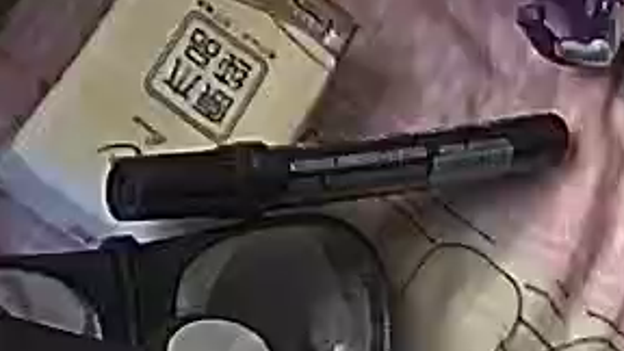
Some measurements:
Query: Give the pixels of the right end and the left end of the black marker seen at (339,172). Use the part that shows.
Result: (568,136) and (105,194)
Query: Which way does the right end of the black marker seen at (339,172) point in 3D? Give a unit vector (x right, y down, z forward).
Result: x=0.82, y=-0.05, z=0.57
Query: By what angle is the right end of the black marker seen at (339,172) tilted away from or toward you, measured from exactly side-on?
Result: away from me by 38 deg
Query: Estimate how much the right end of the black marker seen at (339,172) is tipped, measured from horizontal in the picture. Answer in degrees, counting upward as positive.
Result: 7
